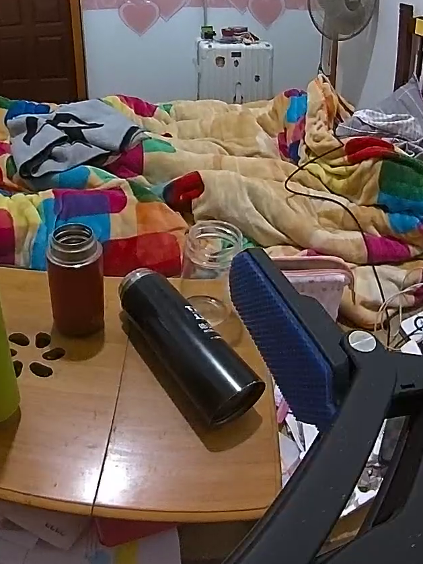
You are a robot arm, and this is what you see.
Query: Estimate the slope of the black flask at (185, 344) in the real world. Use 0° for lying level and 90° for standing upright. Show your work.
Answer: Ends: lower (244, 412); upper (126, 275)
Axis, upper to lower (right, down, forward): (0.60, 0.55, -0.58)
Up: (0.11, -0.77, -0.62)
Result: 0°
